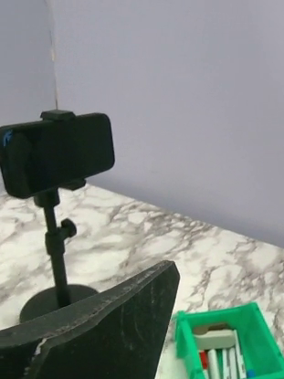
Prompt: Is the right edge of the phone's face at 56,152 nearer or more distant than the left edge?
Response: more distant

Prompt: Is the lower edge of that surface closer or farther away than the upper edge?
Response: farther away

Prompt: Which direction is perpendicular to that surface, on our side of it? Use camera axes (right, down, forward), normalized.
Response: [0.81, 0.16, -0.56]

